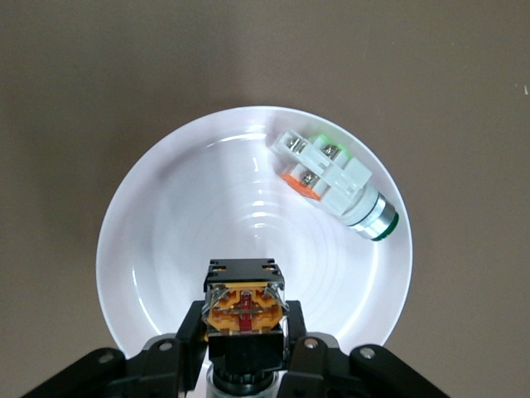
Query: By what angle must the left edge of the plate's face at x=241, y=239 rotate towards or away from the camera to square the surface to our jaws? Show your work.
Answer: Normal (right, down, forward): x=0.15, y=0.10, z=-0.98
Line between the fingertips: x=1.00, y=-0.01, z=0.00
Result: Turn it 9 deg away from the camera
